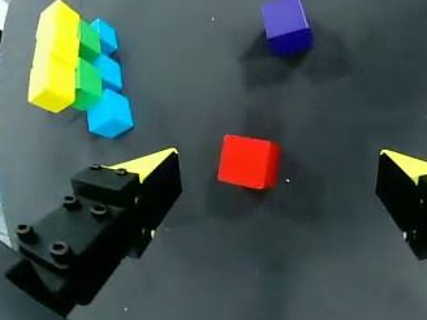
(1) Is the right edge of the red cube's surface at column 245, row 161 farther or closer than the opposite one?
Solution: Closer
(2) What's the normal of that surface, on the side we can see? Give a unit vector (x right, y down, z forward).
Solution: x=-0.41, y=-0.05, z=-0.91
